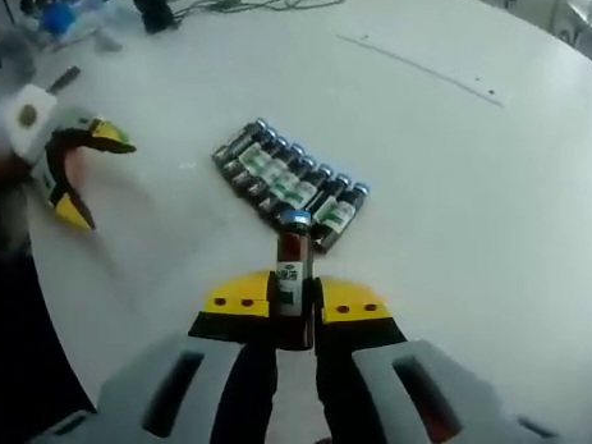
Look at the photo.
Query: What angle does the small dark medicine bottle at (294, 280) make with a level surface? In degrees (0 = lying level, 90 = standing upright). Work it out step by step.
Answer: Ends: upper (295, 210); lower (294, 349)
Axis, lower to upper (right, down, forward): x=0.01, y=-0.91, z=0.41
Up: x=-0.08, y=-0.43, z=-0.90
Result: 1 deg
